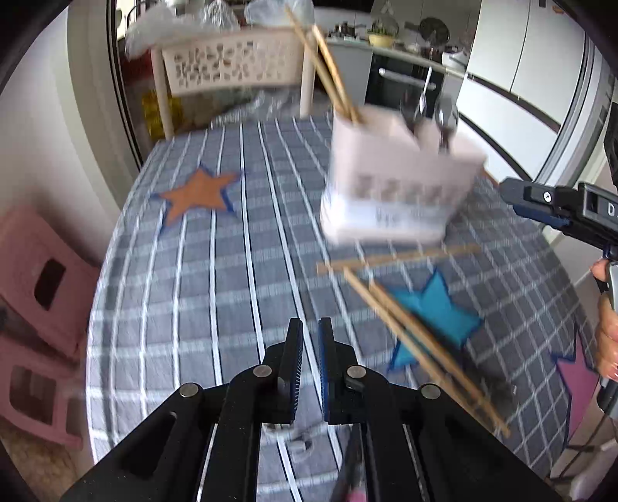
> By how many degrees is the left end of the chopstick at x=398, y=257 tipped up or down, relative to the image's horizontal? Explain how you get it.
Ends: left x=316, y=268; right x=480, y=246
Result: 8 deg down
